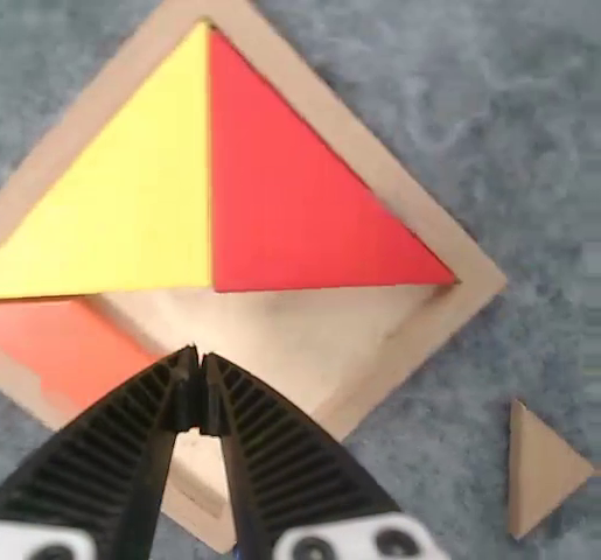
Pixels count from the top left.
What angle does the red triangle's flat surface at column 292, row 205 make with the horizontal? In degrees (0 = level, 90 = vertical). 1°
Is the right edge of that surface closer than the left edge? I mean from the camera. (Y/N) N
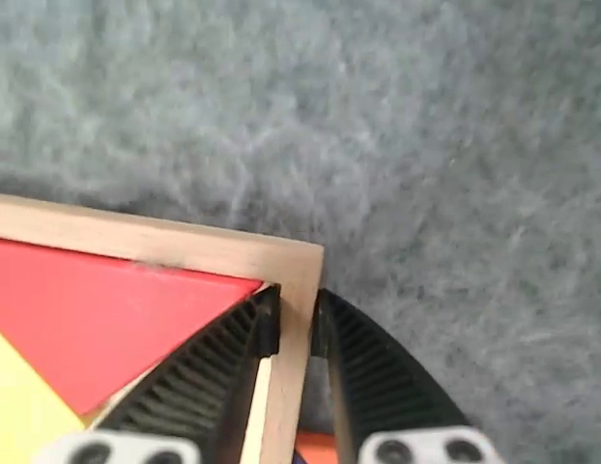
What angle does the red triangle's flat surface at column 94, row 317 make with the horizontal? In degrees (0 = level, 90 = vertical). 4°
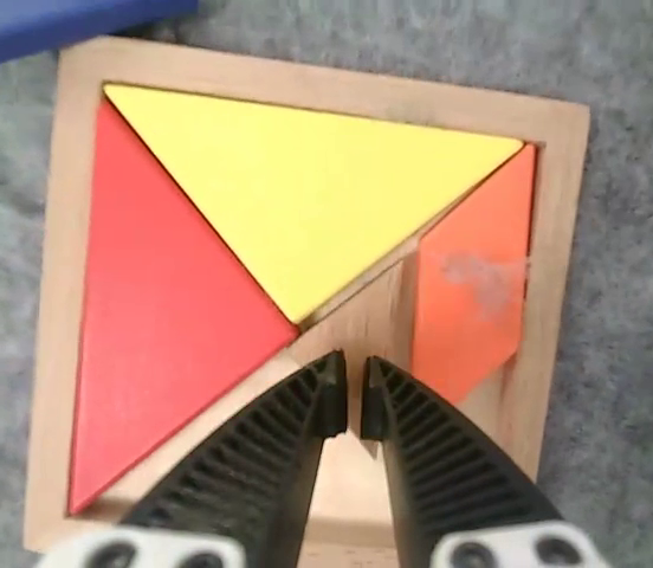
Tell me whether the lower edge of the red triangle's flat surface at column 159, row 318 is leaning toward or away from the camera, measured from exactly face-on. away
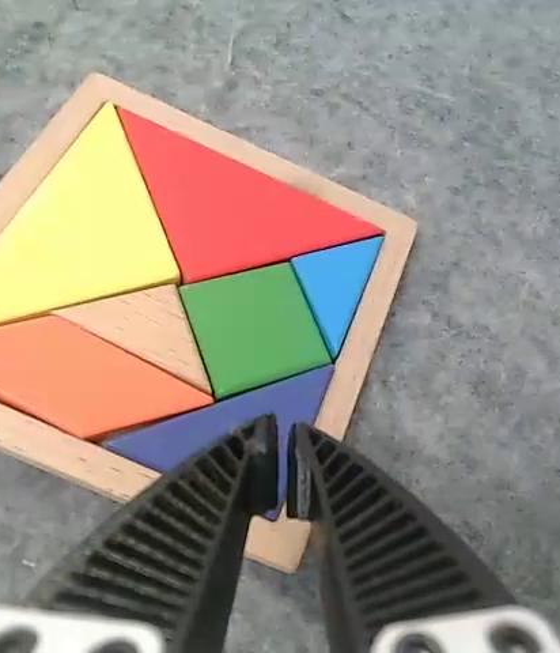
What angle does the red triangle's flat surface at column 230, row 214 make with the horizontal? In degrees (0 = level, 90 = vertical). 1°
